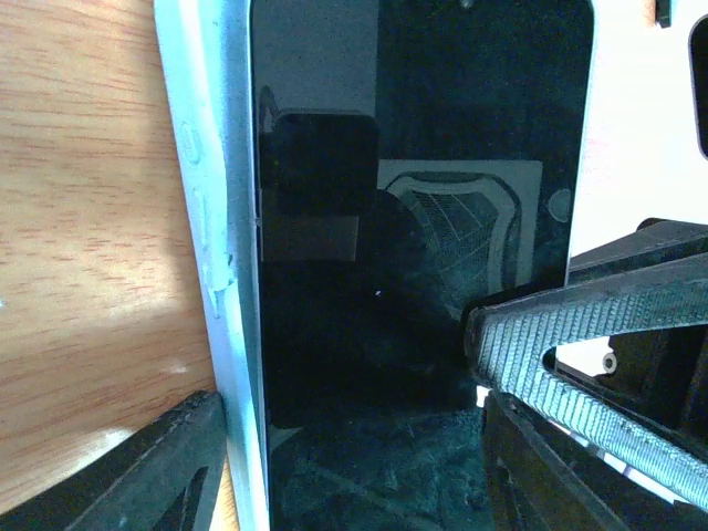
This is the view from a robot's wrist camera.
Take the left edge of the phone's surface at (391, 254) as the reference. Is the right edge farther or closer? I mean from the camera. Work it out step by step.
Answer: Normal (right, down, forward): x=0.14, y=0.25, z=-0.96
Result: Farther
